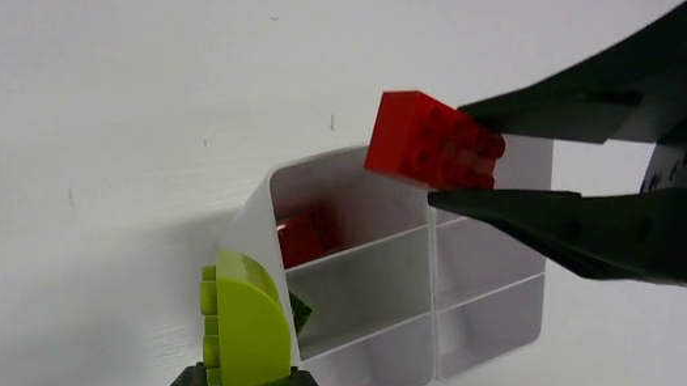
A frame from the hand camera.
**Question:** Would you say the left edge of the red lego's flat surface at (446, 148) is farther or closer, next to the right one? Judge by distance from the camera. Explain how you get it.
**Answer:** Normal (right, down, forward): [0.60, 0.17, -0.78]
Result: Closer

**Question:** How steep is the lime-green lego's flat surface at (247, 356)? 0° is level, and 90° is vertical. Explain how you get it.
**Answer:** Normal (right, down, forward): [0.20, 0.05, -0.98]
Up: [0.43, -0.30, -0.85]
Result: 25 deg

